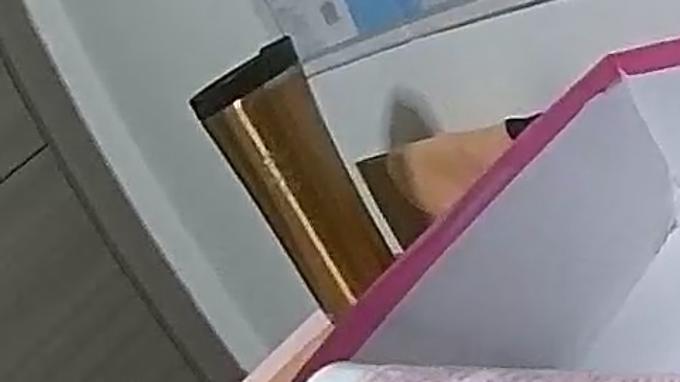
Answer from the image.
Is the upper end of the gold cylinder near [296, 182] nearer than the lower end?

Yes

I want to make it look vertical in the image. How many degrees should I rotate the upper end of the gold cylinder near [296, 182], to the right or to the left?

Turn it right by 29°

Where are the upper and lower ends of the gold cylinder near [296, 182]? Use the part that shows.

[234, 65] and [364, 298]

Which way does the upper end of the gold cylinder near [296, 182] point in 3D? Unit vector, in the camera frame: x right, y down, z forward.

[-0.48, -0.82, -0.31]

